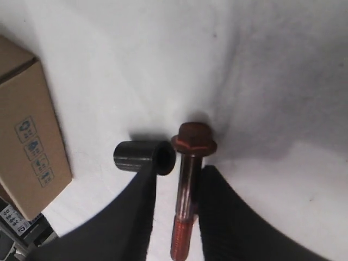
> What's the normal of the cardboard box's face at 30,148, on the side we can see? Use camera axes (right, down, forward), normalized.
(0.82, 0.51, -0.28)
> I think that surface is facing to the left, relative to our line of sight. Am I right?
No.
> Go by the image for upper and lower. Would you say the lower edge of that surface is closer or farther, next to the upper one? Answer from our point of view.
Farther.
